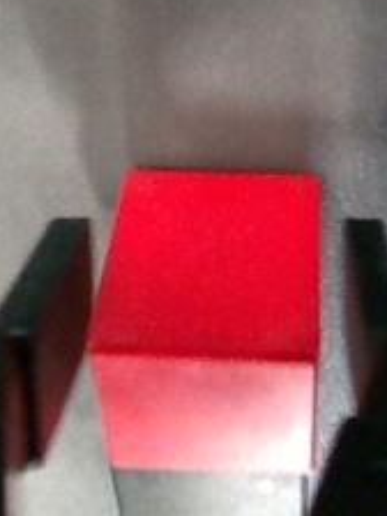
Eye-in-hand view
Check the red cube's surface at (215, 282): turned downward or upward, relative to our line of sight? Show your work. Normal (right, down, forward): (-0.03, -0.61, -0.79)
Result: Upward.
